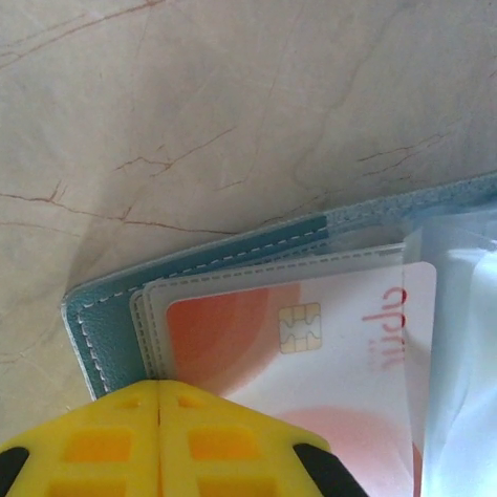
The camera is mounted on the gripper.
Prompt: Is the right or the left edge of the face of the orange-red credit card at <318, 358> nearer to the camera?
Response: Left

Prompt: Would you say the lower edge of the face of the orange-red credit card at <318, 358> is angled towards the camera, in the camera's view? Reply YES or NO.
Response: NO

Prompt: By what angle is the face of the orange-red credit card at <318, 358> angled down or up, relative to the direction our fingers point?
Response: 9 degrees up

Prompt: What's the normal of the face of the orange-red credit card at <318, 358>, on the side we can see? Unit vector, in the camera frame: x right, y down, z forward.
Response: x=0.30, y=0.29, z=-0.91

